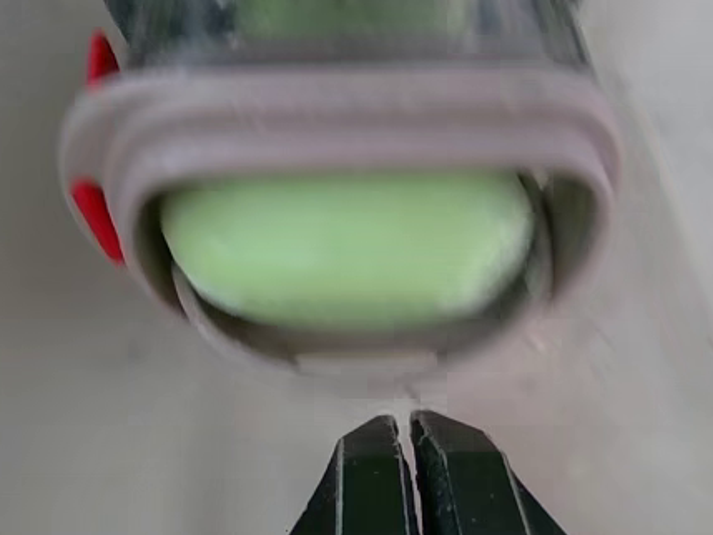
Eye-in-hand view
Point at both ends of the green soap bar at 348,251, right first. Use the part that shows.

533,247 and 164,255

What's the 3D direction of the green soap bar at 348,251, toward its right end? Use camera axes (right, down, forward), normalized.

(1.00, -0.02, 0.02)

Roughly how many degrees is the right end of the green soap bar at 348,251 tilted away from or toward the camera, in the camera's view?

0°

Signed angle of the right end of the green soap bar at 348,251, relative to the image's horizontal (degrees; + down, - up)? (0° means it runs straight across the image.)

-1

